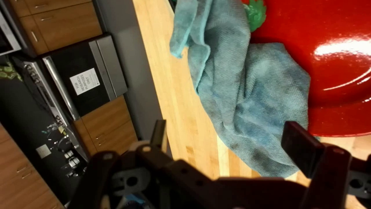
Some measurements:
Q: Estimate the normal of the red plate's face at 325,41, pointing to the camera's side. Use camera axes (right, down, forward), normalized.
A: [-0.67, 0.46, -0.58]
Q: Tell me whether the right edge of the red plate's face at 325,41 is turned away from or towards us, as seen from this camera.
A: Towards
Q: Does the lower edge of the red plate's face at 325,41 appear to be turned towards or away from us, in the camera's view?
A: Away
